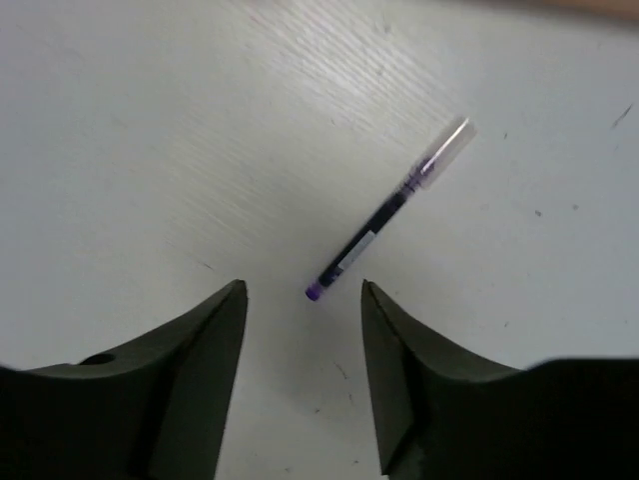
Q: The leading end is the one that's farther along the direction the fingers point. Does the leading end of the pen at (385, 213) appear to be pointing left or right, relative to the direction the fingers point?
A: Right
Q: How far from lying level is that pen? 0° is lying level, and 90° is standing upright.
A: 3°
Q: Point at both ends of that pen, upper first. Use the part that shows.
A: (469, 120) and (309, 298)
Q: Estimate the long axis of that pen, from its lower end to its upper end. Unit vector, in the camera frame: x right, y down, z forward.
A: (0.65, -0.74, -0.16)
